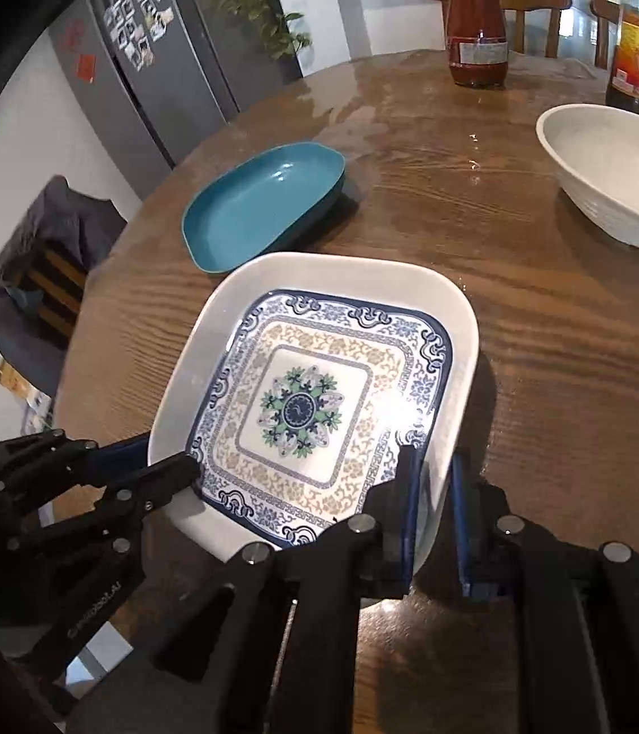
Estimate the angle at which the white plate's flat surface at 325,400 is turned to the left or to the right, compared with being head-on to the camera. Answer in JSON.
{"direction": "left", "degrees": 23}
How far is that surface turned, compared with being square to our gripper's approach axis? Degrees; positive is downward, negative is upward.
-37
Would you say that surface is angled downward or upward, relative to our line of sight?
Up
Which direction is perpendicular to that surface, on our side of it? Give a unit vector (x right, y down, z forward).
[-0.38, -0.38, -0.84]
